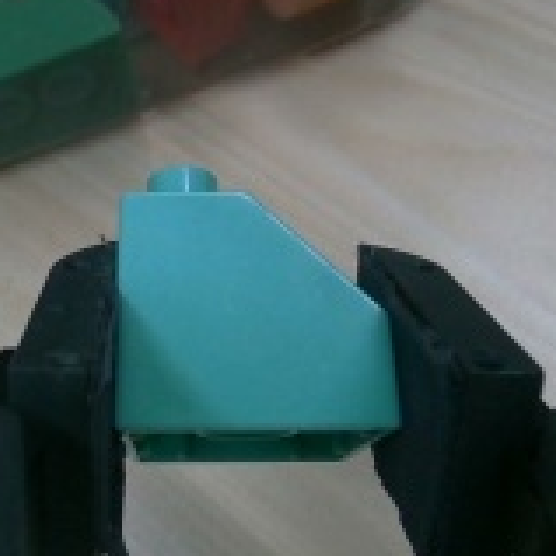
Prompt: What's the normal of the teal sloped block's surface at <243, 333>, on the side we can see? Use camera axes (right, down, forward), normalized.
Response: (0.10, -0.45, -0.89)

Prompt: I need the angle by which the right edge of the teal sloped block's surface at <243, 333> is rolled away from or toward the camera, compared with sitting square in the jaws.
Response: 1° toward

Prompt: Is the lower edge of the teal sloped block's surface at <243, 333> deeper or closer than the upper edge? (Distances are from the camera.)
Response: closer

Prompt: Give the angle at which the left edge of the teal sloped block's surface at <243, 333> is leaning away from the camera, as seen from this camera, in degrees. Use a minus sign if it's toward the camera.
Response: -4

